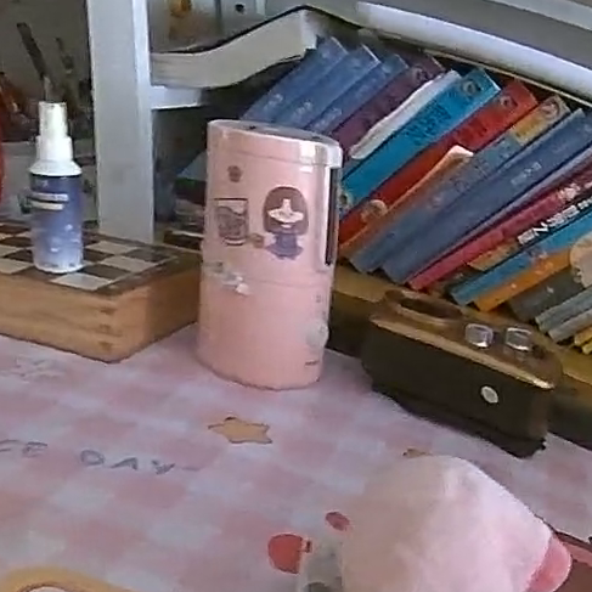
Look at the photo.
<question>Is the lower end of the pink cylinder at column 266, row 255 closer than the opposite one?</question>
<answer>No.</answer>
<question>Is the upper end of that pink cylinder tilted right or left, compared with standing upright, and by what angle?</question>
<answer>Left by 1°.</answer>
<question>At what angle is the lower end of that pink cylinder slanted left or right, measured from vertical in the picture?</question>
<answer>Left by 3°.</answer>
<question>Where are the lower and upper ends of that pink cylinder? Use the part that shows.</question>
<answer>column 255, row 386 and column 270, row 125</answer>
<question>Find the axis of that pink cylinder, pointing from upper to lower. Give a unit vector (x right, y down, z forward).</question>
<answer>(-0.13, 0.96, 0.25)</answer>
